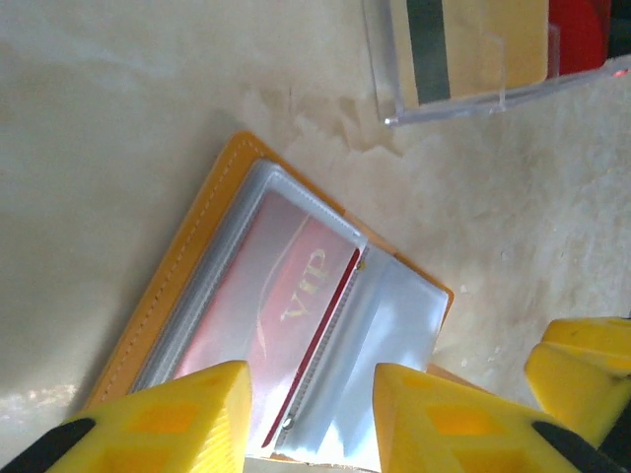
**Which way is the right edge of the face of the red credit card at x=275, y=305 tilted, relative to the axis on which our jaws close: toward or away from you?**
Away

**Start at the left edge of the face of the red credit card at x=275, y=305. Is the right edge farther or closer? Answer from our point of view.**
Farther

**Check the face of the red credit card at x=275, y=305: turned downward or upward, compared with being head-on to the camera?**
Down

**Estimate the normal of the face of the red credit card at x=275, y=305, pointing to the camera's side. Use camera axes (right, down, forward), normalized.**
[0.64, 0.17, -0.75]

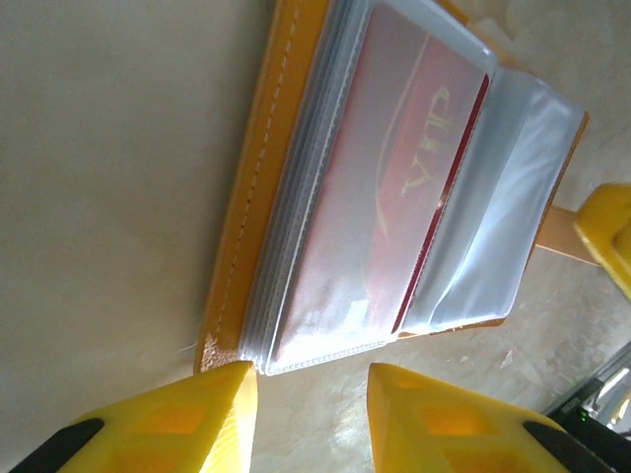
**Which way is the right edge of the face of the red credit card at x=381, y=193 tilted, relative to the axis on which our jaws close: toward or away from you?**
Away

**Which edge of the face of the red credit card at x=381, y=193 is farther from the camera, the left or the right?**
Right

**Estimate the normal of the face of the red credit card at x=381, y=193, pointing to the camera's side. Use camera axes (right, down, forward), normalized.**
[0.64, 0.33, -0.70]

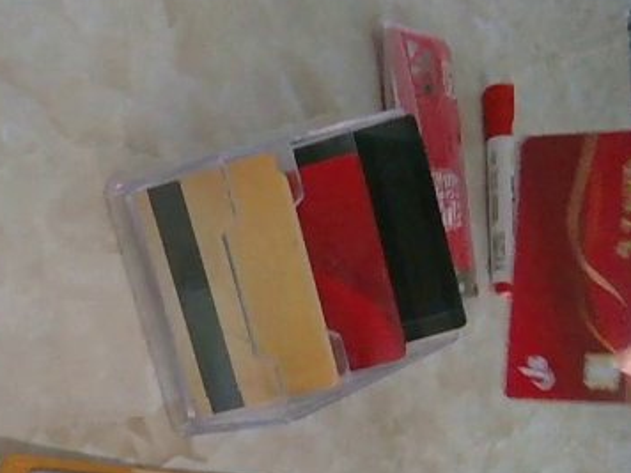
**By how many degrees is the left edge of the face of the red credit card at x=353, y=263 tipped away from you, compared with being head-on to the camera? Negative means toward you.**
-22

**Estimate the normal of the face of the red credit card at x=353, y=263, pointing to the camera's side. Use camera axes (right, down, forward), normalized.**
[0.34, -0.02, -0.94]

